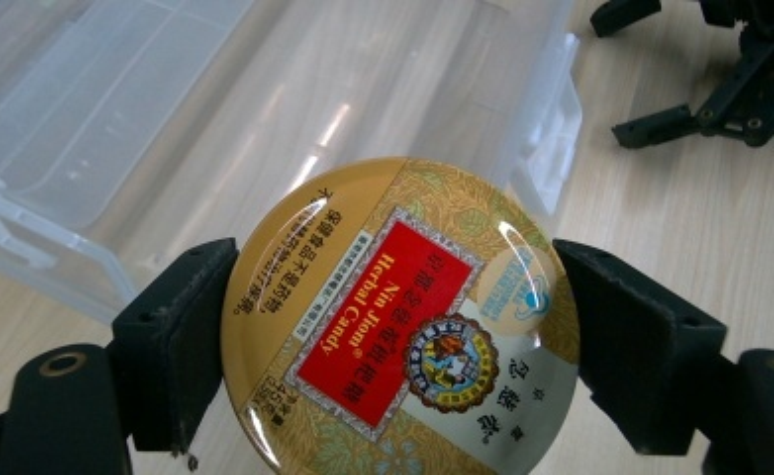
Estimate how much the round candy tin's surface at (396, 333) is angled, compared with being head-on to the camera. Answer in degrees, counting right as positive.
7
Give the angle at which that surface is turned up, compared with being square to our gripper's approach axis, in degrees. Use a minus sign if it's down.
27
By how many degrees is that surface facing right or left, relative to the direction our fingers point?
2° right
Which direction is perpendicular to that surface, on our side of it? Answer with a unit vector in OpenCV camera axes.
x=0.10, y=-0.15, z=-0.98
